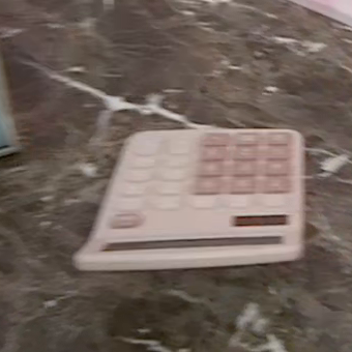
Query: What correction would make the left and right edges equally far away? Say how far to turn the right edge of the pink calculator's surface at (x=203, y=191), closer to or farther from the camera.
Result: Turn it farther from the camera by 6°.
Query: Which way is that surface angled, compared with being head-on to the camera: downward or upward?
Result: Upward.
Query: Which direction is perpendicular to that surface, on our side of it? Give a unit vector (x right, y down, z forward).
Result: (-0.08, -0.82, -0.57)
